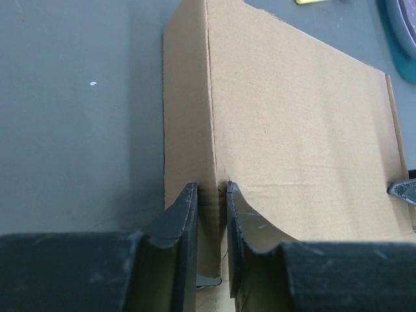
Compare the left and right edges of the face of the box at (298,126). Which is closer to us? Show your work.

Normal (right, down, forward): (0.53, -0.16, -0.83)
Result: left

